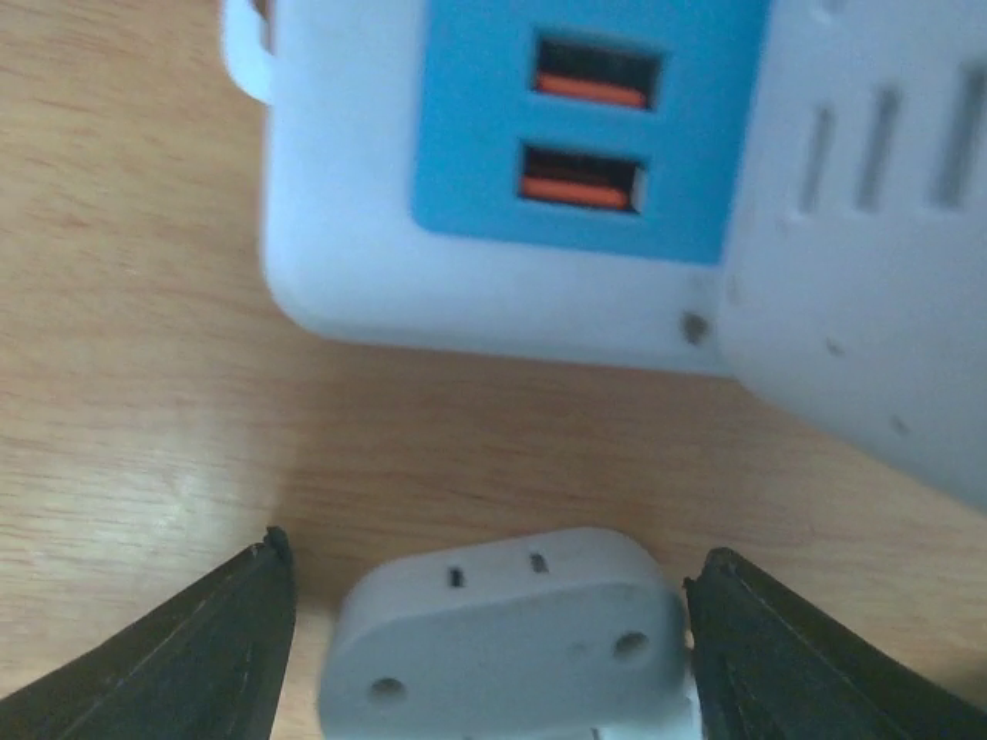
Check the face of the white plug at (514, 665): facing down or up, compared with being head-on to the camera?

down

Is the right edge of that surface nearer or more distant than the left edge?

more distant

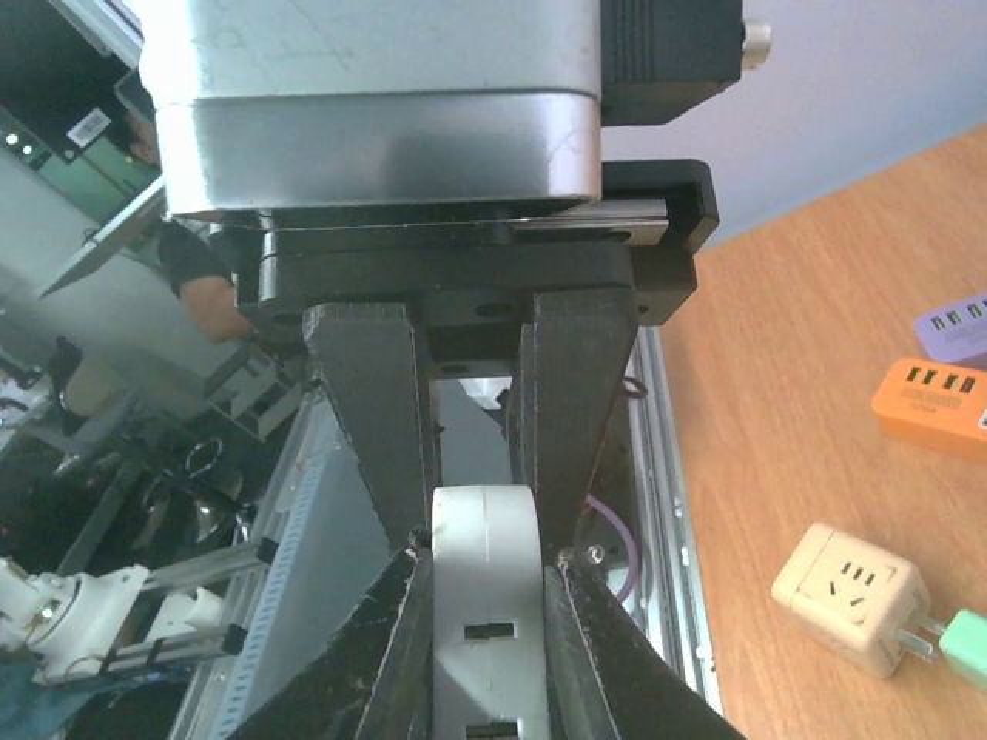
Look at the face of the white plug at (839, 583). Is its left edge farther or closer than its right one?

farther

